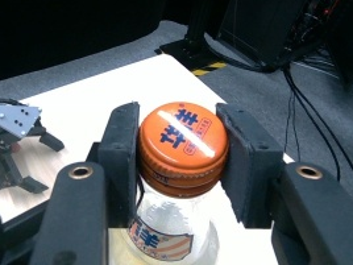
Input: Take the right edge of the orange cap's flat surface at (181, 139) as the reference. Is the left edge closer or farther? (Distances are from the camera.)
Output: closer
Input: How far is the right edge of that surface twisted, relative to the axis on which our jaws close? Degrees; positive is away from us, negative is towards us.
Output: 2
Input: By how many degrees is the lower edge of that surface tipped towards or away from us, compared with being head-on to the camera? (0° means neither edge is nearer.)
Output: towards us by 38°
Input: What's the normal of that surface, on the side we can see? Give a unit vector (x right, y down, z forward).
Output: x=0.10, y=-0.63, z=-0.77
